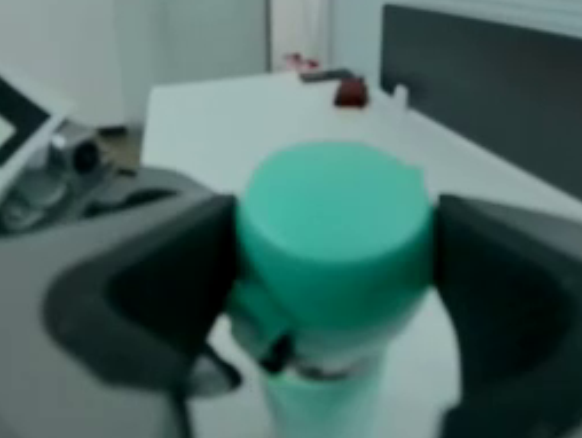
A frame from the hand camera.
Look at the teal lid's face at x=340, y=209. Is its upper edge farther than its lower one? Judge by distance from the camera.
yes
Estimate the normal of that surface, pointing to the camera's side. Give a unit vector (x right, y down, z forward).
(-0.05, -0.50, -0.86)
